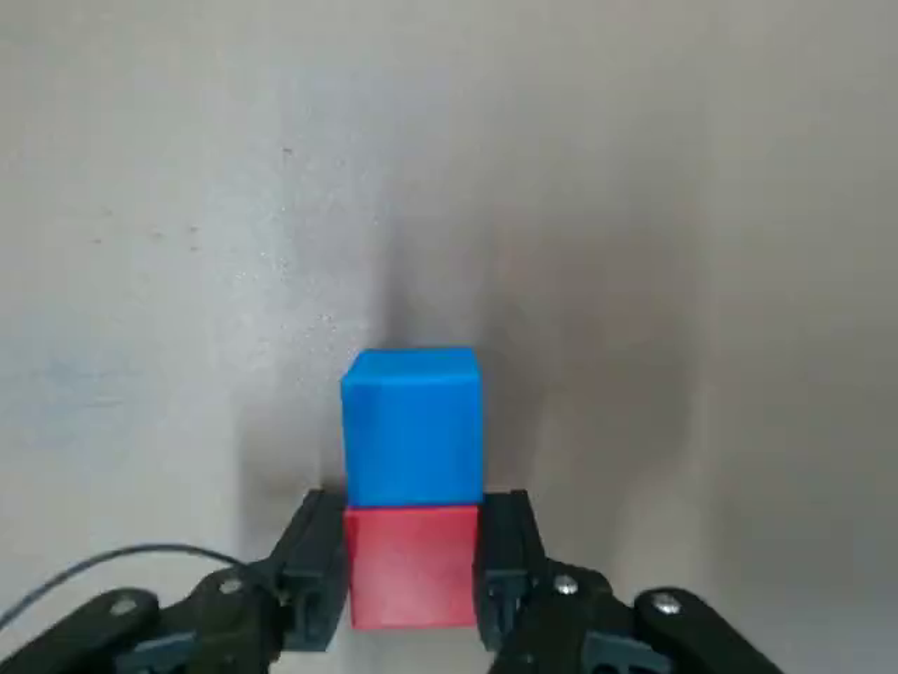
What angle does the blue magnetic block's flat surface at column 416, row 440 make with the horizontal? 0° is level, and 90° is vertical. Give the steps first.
Normal (right, down, forward): (0.04, 0.06, -1.00)
Up: (0.05, 0.09, -0.99)
Result: 2°.
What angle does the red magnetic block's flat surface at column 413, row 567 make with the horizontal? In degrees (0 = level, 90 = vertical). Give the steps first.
Normal (right, down, forward): (0.02, 0.07, -1.00)
Up: (0.05, 0.09, -0.99)
Result: 2°.
